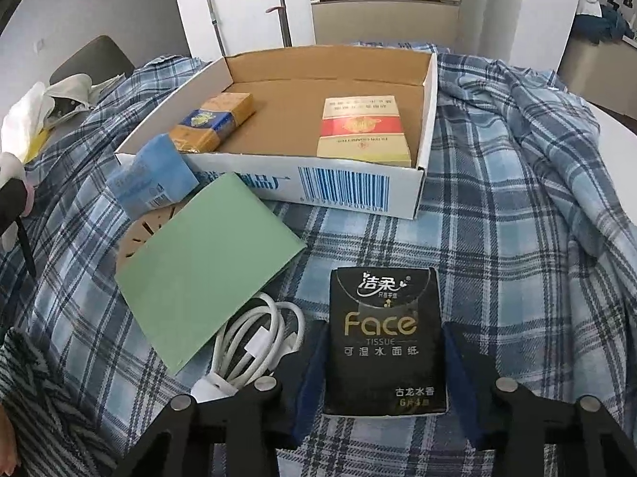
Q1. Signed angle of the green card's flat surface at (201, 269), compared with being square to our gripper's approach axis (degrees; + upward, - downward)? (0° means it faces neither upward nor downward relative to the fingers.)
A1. 31

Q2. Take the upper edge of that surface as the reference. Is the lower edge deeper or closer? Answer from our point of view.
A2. closer

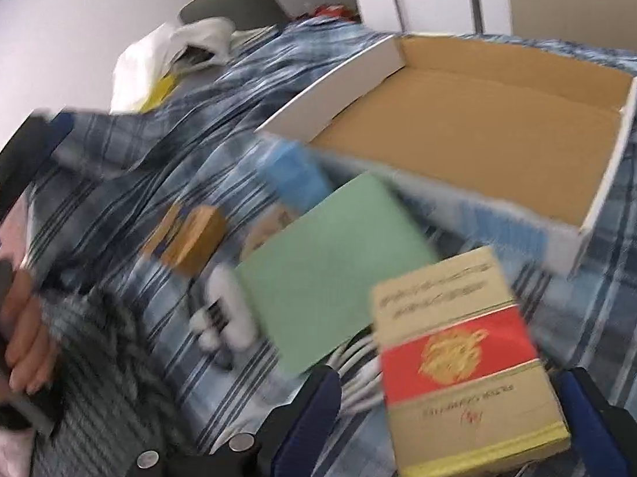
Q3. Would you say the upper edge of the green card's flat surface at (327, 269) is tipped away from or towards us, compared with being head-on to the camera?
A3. away from us

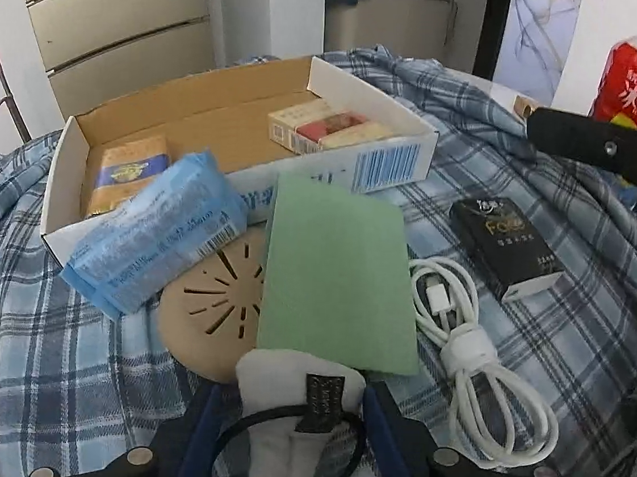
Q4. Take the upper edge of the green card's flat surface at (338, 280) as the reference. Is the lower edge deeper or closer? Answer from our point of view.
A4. closer

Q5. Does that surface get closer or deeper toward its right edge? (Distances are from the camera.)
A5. deeper

